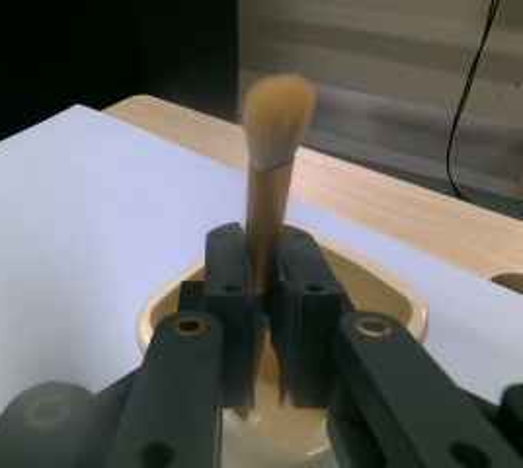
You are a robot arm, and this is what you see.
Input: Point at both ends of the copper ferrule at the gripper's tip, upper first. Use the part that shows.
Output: column 269, row 161 and column 261, row 293
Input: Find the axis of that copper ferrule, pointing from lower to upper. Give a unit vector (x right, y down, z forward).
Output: [0.05, -0.91, -0.41]
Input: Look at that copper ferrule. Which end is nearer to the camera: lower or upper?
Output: the upper end
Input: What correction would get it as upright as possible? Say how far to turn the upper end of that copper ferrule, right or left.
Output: turn it 6° left
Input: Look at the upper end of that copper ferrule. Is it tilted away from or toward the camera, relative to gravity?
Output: away from the camera
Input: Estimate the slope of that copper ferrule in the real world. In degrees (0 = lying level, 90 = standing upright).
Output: 72°
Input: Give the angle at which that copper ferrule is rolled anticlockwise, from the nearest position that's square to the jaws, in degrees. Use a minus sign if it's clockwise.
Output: 0
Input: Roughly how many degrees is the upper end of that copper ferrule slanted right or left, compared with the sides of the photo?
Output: 3° right
